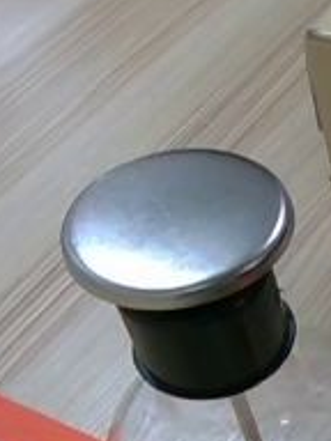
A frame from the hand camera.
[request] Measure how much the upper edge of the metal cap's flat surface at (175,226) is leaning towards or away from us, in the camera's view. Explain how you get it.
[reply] Normal (right, down, forward): x=-0.25, y=-0.74, z=-0.62
Result: 50° away from us
